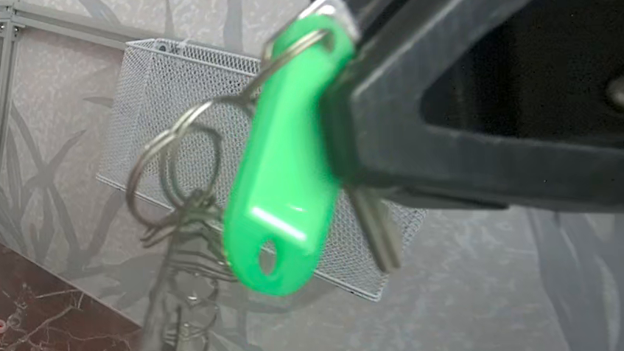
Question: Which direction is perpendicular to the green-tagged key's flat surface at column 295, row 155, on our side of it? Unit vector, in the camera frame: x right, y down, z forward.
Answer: (0.78, -0.06, -0.63)

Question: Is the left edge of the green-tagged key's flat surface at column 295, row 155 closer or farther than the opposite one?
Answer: Closer

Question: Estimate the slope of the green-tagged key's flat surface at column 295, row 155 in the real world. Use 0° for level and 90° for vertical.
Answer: 62 degrees

